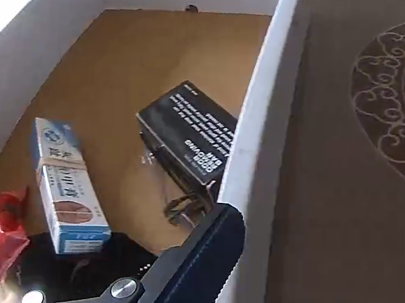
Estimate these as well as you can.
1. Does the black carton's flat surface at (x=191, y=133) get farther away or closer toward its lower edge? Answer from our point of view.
closer
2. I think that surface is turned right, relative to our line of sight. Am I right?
no
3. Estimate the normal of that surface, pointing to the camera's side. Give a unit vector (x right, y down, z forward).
[-0.19, -0.62, -0.76]
